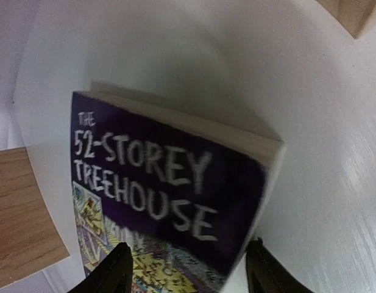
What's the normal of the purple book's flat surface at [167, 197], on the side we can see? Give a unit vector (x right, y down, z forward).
[-0.54, 0.16, -0.82]

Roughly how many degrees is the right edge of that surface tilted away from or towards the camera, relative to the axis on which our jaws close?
33° towards

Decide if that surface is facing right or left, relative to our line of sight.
left

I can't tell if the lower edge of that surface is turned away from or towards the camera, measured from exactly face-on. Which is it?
away

